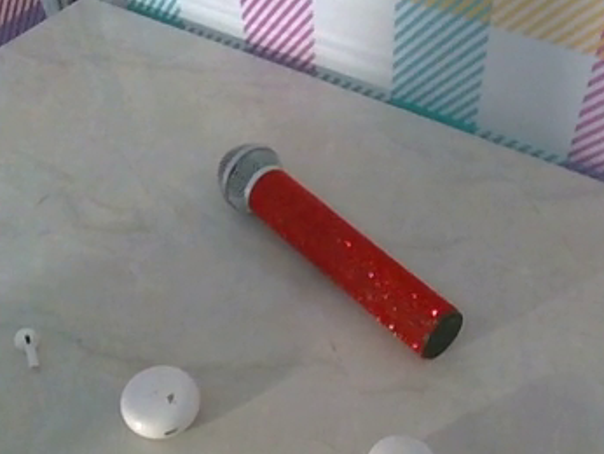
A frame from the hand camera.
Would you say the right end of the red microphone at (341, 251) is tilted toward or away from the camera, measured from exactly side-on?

toward the camera

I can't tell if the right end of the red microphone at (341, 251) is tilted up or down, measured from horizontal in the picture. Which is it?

down

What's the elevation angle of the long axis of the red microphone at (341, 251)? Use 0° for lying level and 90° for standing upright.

2°

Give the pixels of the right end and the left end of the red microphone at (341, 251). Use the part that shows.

(450, 343) and (225, 155)

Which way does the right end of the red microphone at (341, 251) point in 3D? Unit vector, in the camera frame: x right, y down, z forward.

(0.62, 0.51, -0.59)

